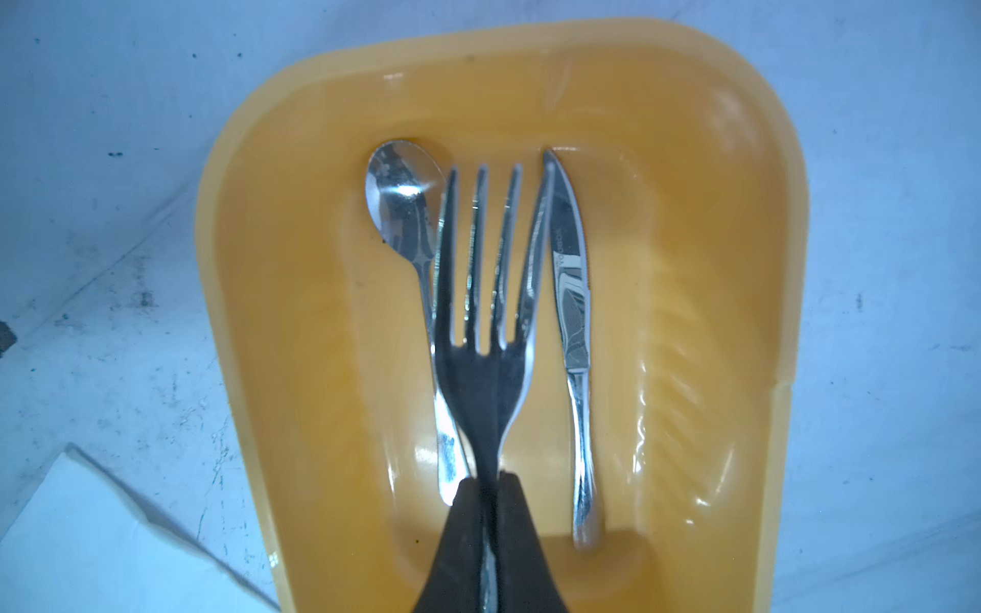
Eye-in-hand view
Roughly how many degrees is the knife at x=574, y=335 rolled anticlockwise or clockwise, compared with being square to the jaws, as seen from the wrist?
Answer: 8 deg anticlockwise
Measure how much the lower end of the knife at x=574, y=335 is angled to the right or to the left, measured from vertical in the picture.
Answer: 5 deg right
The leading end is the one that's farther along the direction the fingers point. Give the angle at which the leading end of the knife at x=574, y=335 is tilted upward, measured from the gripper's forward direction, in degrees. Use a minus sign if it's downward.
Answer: 75
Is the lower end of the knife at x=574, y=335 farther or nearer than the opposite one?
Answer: Farther
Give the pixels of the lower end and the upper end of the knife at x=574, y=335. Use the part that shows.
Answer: x=592, y=550 and x=559, y=147
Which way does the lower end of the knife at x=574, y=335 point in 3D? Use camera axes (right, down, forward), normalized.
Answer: [0.13, 0.96, 0.23]
